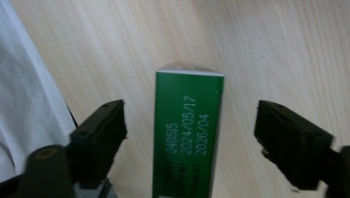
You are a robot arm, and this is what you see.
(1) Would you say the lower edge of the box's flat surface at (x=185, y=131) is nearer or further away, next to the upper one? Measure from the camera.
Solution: Further away
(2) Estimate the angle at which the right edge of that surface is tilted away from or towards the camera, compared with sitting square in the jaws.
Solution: Towards by 3 degrees
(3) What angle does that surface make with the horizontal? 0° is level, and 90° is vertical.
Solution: 3 degrees
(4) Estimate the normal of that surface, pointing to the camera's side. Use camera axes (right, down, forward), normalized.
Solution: [-0.04, 0.23, -0.97]
